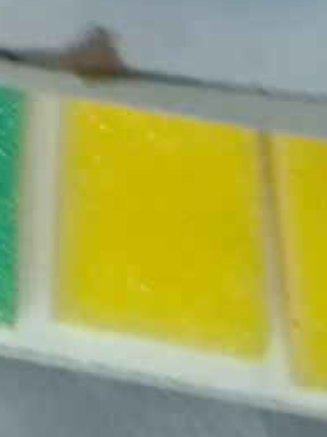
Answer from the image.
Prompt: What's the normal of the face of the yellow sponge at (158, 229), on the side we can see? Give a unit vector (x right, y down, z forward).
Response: x=0.21, y=-0.17, z=-0.96

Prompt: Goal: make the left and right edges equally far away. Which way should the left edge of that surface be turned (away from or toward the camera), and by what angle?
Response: Turn it 12° away from the camera.

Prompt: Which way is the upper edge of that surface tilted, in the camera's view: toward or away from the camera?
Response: Away.

